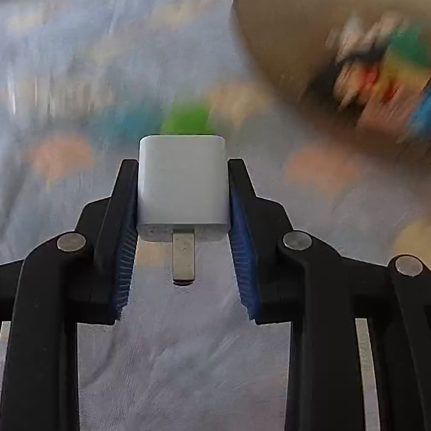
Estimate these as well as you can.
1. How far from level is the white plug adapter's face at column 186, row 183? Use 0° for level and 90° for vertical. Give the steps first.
Normal (right, down, forward): x=0.08, y=-0.34, z=-0.94
Up: x=-0.02, y=-0.49, z=-0.87
Result: 11°.
